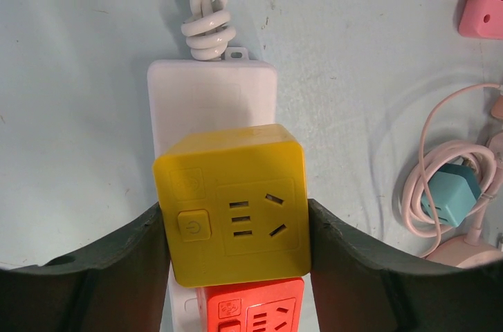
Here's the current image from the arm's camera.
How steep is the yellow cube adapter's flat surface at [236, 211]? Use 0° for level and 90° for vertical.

16°.

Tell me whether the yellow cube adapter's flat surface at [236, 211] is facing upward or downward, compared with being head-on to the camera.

Down.

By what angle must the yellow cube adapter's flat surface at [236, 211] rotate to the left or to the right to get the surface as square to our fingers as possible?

Turn it left by 1°.

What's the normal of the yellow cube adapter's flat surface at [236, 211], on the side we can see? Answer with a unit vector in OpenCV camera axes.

[0.04, 0.23, -0.97]

